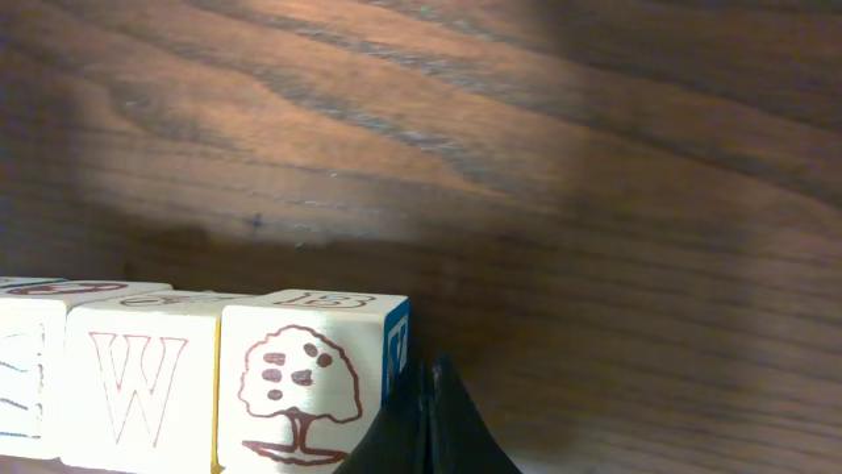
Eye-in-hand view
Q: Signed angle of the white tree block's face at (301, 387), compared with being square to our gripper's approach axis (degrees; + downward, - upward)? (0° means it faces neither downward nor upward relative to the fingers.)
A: -23
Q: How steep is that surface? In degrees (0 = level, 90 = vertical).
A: 4 deg
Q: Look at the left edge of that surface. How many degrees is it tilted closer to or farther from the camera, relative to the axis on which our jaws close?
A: 4 deg farther from the camera
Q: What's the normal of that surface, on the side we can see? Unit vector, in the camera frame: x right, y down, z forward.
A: [-0.07, 0.03, -1.00]
